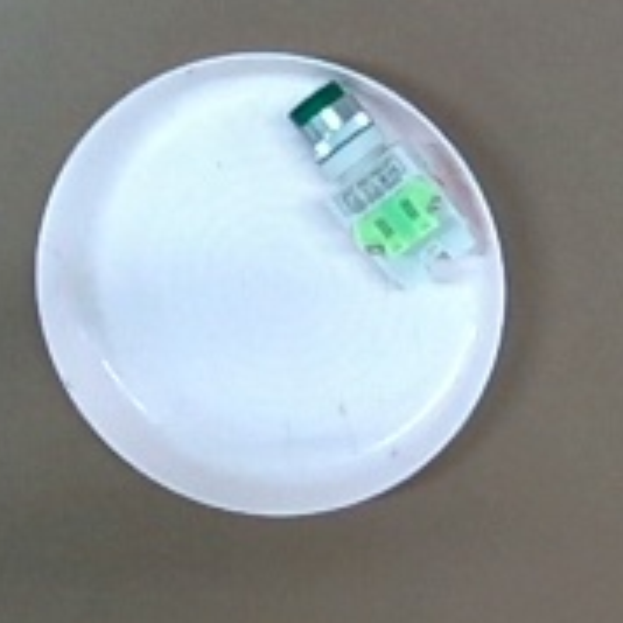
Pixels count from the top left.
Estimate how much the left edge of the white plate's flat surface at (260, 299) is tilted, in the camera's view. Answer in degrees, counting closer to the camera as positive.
-13
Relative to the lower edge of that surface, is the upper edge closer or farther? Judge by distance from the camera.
Closer.
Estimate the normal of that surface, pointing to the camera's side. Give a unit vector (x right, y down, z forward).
x=-0.19, y=0.21, z=-0.96
